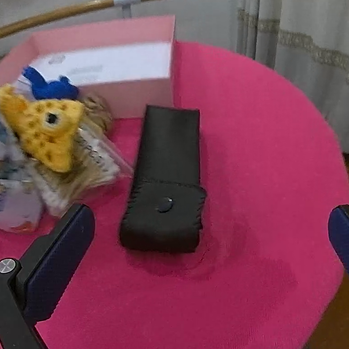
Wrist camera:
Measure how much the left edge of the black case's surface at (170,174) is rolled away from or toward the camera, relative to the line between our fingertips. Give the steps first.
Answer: Normal (right, down, forward): x=-0.11, y=-0.66, z=-0.74
Line between the fingertips: x=0.99, y=0.01, z=-0.12
Result: 1 degree away from the camera.
